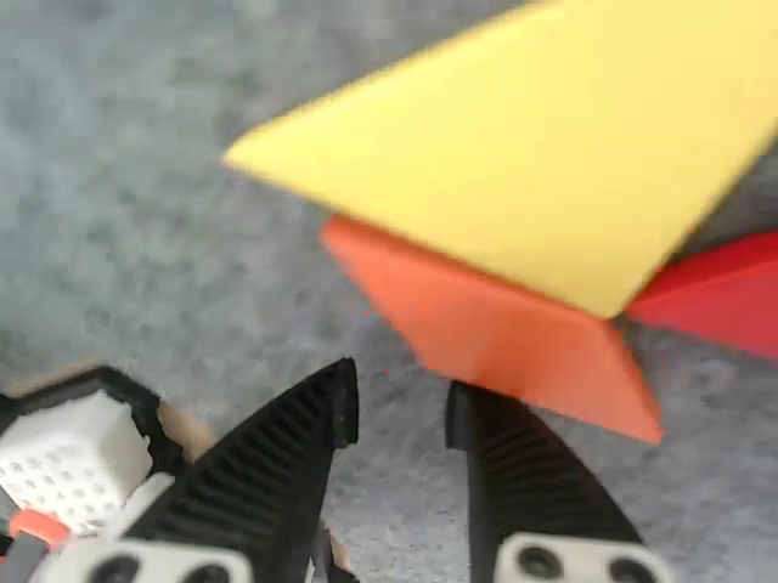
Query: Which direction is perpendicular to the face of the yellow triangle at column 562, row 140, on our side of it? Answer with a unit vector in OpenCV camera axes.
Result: x=-0.28, y=0.58, z=-0.76
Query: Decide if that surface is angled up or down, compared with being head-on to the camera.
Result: Down
